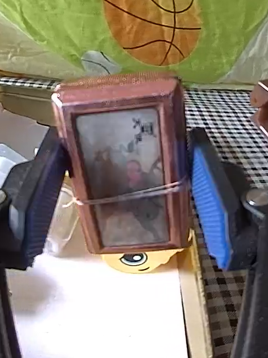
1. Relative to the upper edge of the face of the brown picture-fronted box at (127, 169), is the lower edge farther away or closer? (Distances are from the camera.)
farther away
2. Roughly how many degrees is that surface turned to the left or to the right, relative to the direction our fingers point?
0 deg
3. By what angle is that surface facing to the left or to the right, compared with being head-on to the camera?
1 deg right
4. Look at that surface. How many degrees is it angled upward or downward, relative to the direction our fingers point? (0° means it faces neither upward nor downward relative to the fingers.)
6 deg up
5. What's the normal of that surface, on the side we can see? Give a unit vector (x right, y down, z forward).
x=0.03, y=0.53, z=-0.85
